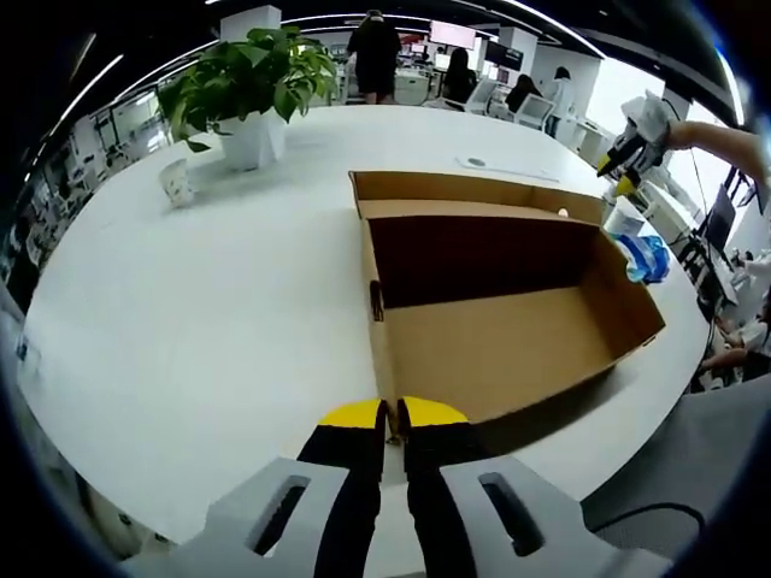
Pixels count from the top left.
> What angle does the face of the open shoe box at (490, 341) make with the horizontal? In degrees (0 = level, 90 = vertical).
0 deg
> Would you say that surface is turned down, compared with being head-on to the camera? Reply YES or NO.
NO
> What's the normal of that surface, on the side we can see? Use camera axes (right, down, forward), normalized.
(0.05, -0.61, -0.79)
